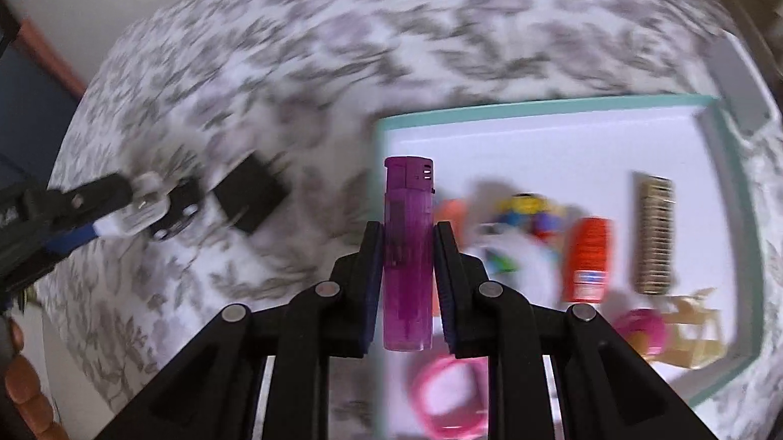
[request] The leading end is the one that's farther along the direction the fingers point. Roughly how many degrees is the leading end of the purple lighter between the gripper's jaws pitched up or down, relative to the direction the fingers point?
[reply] 60° up
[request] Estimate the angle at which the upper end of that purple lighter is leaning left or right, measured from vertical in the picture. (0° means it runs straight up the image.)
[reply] 1° right
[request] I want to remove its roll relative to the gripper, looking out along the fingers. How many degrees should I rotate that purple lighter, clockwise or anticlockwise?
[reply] turn it 1° anticlockwise
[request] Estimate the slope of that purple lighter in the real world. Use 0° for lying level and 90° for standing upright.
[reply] 11°
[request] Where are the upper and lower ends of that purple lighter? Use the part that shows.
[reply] x=410, y=156 and x=406, y=351
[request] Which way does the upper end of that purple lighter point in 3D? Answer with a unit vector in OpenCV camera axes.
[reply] x=0.03, y=-1.00, z=0.03
